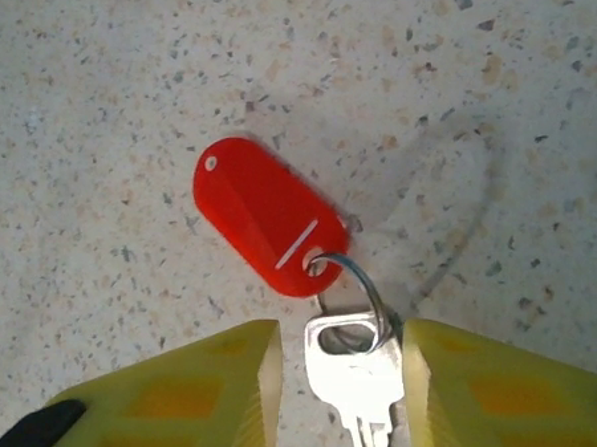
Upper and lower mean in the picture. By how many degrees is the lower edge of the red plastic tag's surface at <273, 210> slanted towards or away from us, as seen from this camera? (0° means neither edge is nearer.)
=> Towards by 13 degrees.
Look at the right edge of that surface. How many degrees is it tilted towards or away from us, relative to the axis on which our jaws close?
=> Towards by 19 degrees.
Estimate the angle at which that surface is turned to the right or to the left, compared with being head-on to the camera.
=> Left by 27 degrees.
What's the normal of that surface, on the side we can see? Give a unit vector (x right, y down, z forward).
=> x=-0.40, y=-0.18, z=-0.90
